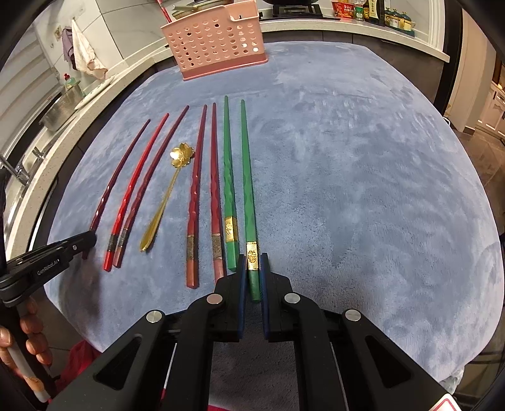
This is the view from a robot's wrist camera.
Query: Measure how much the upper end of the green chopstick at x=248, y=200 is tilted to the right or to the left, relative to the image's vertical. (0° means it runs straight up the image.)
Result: 4° to the left
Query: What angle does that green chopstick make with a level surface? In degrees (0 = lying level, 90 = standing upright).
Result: 2°
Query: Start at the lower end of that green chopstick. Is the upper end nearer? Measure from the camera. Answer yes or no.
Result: no
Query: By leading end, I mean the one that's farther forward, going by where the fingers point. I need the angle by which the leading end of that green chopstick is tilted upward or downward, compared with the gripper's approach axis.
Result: 44° upward
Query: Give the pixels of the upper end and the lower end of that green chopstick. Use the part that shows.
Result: x=242, y=99 and x=255, y=302
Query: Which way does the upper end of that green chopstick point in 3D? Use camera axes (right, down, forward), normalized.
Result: [-0.06, -0.83, 0.55]
